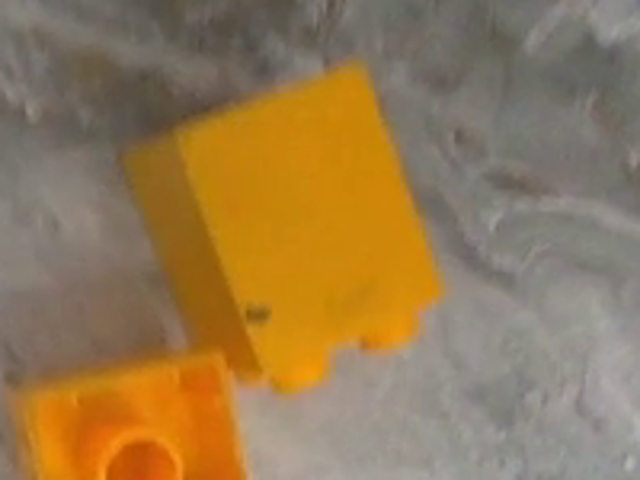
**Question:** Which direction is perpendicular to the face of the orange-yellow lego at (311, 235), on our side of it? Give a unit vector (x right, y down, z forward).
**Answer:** x=0.39, y=-0.03, z=-0.92

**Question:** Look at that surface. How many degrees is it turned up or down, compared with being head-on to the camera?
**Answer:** 2° up

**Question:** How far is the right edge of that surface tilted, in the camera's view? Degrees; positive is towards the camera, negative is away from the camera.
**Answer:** -22

